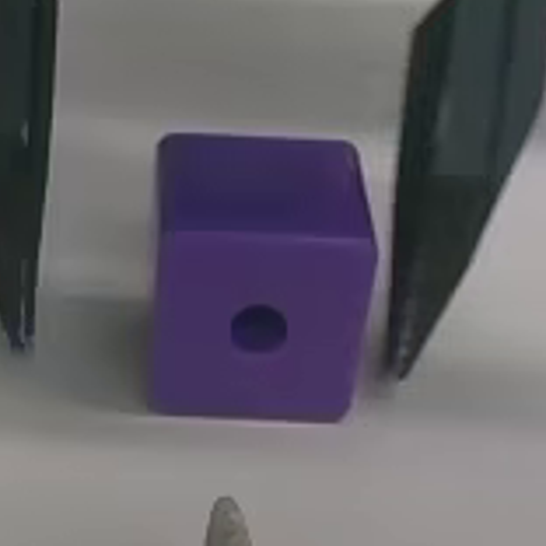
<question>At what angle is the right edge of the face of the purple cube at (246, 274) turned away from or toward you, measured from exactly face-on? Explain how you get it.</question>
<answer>Normal (right, down, forward): (0.05, 0.41, -0.91)
Result: 2° away.</answer>
